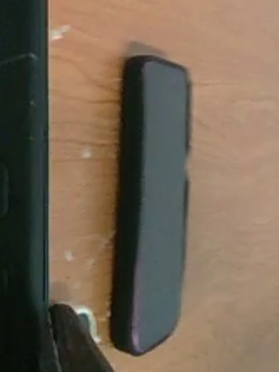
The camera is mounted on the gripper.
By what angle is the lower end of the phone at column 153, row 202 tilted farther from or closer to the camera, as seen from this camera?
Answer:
5° farther
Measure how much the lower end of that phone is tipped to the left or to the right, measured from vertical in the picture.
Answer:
3° left
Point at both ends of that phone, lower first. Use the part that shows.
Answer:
column 145, row 356 and column 159, row 56
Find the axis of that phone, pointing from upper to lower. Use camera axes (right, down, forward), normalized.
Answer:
(-0.06, 1.00, 0.06)
